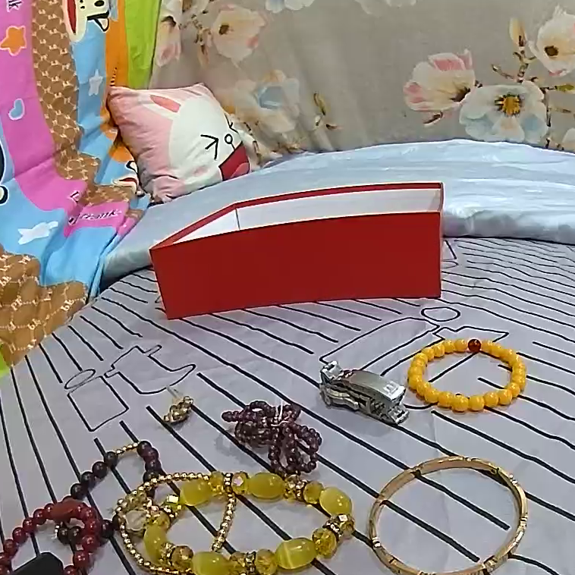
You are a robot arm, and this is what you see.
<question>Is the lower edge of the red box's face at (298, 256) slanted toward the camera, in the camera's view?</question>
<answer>no</answer>
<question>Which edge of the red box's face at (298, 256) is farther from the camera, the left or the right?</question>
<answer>left</answer>
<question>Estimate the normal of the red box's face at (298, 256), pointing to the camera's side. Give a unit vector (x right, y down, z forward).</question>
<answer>[-0.27, 0.36, -0.89]</answer>
